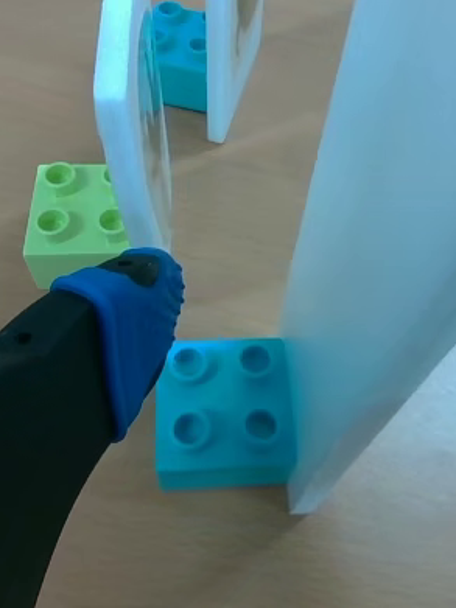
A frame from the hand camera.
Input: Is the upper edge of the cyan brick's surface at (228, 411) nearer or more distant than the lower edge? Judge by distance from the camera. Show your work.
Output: Normal (right, down, forward): (0.02, -0.42, -0.91)
Result: more distant
